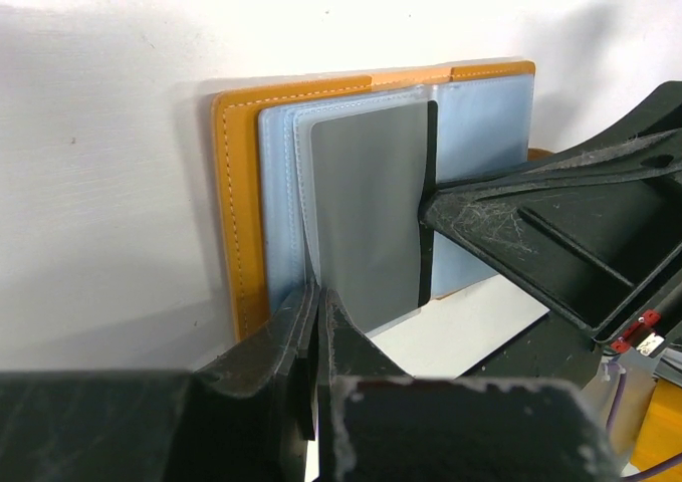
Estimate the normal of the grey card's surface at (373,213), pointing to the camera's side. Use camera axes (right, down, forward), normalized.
[0.62, 0.29, -0.73]
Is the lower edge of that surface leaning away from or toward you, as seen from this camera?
Away from me.
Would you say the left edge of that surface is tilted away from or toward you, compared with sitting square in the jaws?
Toward me.
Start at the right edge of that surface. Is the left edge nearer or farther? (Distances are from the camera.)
Nearer.
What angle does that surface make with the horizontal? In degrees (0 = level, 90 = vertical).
1 deg.
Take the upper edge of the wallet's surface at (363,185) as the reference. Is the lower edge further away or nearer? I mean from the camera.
Further away.
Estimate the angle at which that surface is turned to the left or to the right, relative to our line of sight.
To the right by 42 deg.
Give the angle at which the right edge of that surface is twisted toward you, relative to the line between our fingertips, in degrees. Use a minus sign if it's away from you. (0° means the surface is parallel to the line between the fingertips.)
-38
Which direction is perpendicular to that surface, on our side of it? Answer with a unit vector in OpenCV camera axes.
[0.62, 0.29, -0.73]
